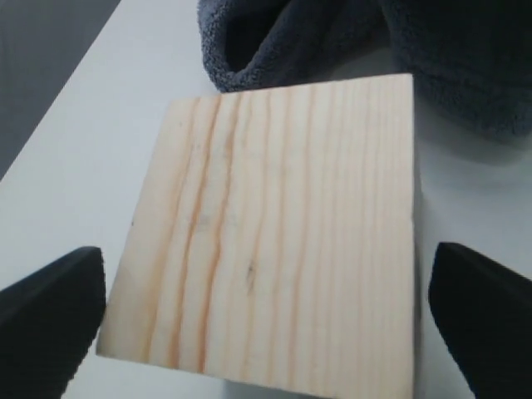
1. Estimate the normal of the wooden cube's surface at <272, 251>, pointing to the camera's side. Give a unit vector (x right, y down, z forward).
(-0.34, -0.38, -0.86)
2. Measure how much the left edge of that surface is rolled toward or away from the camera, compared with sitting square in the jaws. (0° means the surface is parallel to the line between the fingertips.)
away by 20 degrees
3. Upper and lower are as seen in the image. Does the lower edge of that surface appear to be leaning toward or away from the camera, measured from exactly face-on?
toward
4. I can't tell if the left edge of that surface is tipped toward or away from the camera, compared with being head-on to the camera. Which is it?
away
